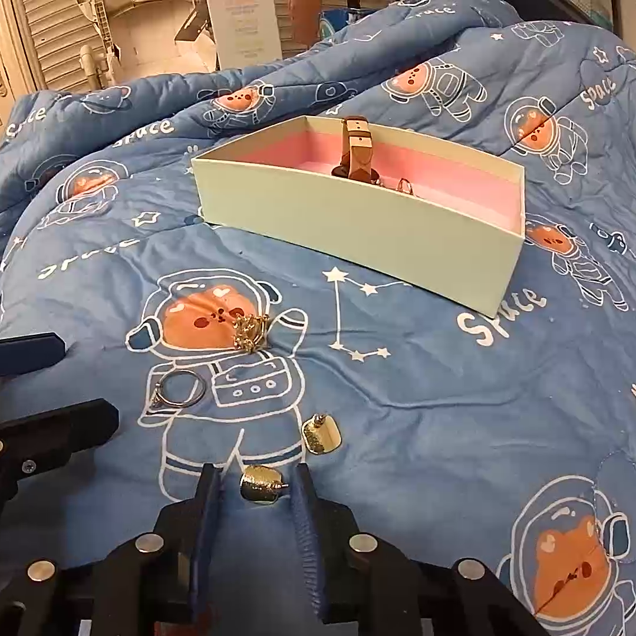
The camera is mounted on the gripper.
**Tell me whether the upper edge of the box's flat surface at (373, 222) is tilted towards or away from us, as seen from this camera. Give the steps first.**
Normal (right, down, forward): x=-0.49, y=0.58, z=-0.65
Result: towards

